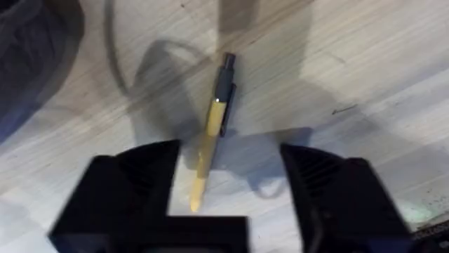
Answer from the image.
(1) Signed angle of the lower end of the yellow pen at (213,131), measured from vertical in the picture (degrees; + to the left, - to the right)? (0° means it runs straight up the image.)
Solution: 15
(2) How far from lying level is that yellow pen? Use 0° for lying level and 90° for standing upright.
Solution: 0 deg
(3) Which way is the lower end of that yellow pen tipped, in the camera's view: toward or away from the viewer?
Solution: away
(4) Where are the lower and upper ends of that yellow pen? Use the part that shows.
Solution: (192,210) and (233,54)
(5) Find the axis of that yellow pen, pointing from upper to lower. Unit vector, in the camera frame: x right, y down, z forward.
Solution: [-0.24, 0.84, 0.48]
